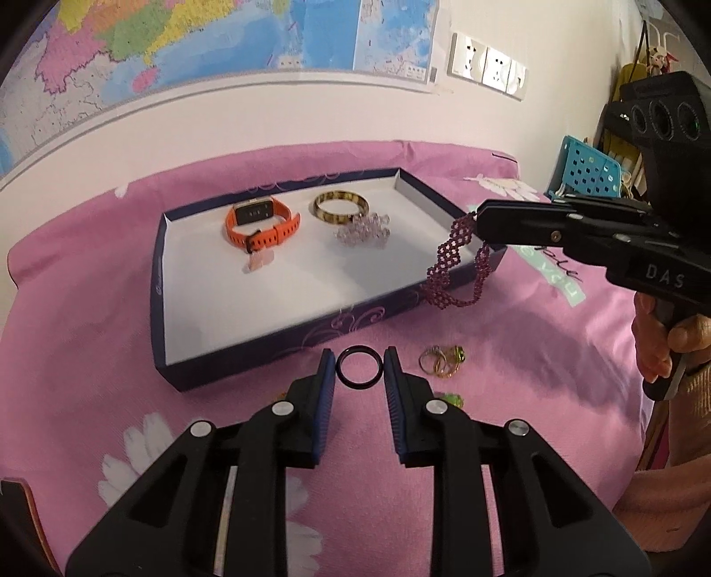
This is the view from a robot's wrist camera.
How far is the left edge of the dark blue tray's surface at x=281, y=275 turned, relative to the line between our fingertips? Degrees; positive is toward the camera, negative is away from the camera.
6
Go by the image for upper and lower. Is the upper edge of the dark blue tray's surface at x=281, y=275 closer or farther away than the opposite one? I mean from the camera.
Farther away
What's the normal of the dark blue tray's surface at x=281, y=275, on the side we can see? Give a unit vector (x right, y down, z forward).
[0.12, -0.68, -0.72]
